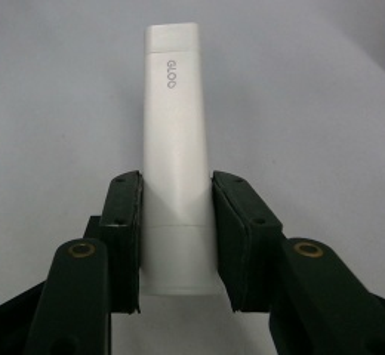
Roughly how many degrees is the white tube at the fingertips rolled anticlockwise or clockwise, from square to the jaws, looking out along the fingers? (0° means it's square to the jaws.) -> 0 degrees.
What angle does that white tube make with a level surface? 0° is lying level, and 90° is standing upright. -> 3 degrees.
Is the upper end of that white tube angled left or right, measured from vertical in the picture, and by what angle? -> 2 degrees left.
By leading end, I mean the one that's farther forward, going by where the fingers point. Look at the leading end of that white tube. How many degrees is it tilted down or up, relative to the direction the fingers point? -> 54 degrees up.
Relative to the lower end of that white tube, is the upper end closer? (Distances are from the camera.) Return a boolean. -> False
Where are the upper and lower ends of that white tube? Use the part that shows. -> <171, 24> and <179, 293>
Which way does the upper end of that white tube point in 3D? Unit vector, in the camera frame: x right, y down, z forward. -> (-0.04, -0.95, 0.31)
